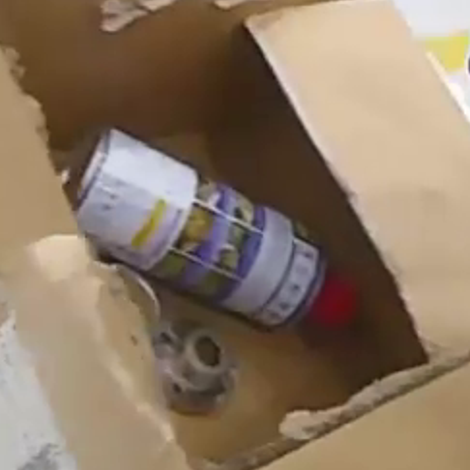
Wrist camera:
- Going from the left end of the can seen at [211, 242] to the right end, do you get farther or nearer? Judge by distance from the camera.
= Farther
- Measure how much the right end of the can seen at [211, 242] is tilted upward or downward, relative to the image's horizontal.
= 28 degrees down
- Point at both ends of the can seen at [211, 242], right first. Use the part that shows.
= [351, 318] and [72, 167]
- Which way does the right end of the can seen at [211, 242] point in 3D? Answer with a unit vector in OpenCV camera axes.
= [0.79, 0.43, 0.44]
